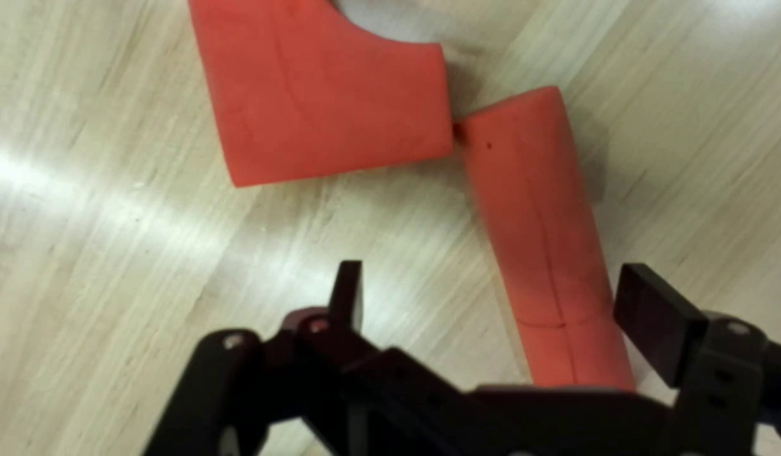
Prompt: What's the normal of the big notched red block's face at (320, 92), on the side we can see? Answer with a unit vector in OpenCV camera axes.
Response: [-0.03, 0.26, -0.96]

